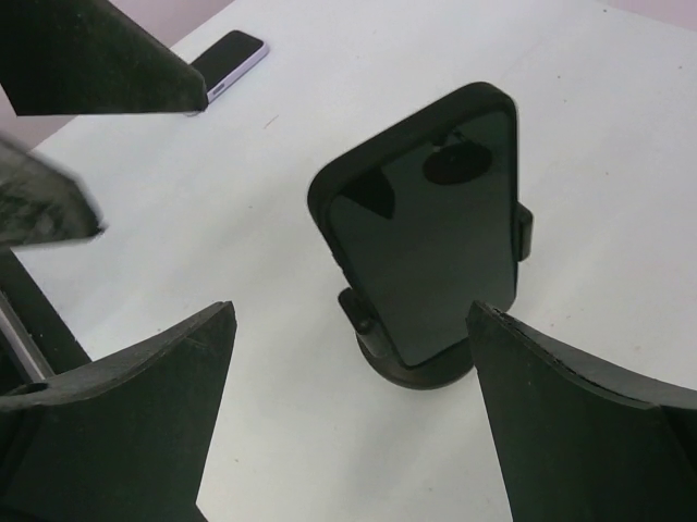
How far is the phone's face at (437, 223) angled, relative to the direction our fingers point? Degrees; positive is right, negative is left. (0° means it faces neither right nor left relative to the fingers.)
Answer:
26
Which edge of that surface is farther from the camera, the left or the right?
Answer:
right
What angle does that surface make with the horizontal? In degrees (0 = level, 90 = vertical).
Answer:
80°
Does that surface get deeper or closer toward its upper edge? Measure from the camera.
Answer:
closer
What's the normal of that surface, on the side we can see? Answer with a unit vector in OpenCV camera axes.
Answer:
(0.42, 0.66, -0.62)
